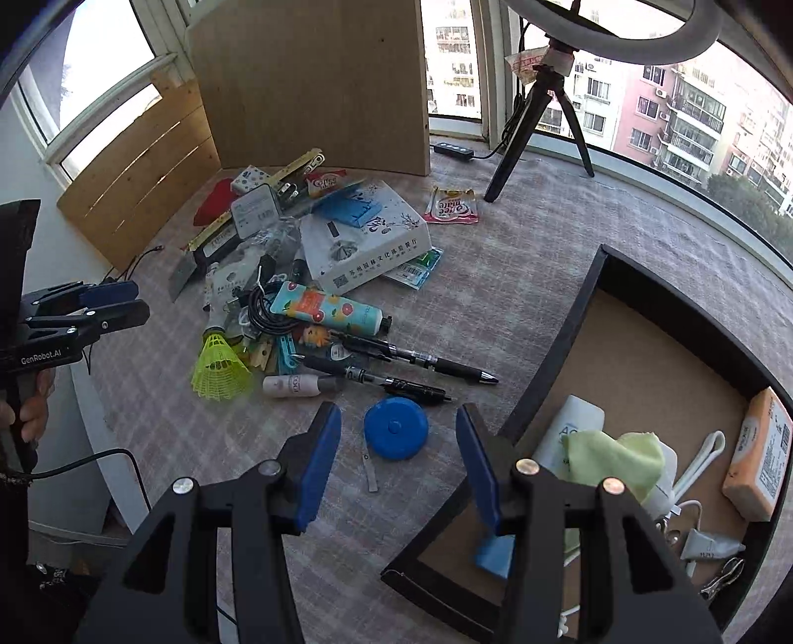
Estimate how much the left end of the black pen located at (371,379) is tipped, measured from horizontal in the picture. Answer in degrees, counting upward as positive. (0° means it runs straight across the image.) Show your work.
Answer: Ends: left (291,354); right (451,401)
Result: 16
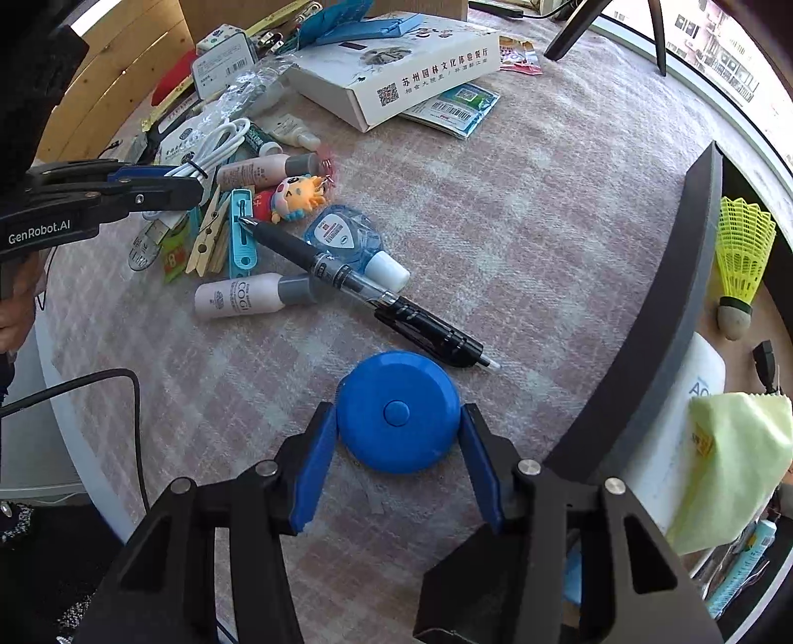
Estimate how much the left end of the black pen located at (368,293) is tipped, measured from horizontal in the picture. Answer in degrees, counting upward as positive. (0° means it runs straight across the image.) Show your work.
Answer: Ends: left (239,215); right (496,374)
Result: 32
